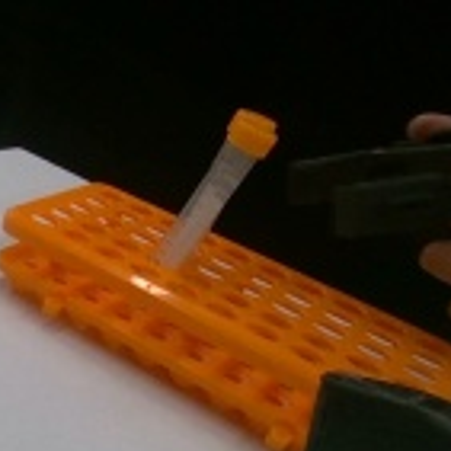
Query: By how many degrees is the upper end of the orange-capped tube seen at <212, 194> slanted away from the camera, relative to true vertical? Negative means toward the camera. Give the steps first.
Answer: Ends: upper <263, 116>; lower <166, 264>
Axis, lower to upper (right, down, forward): x=0.50, y=-0.82, z=-0.27
Up: x=0.40, y=-0.87, z=-0.28
Result: 0
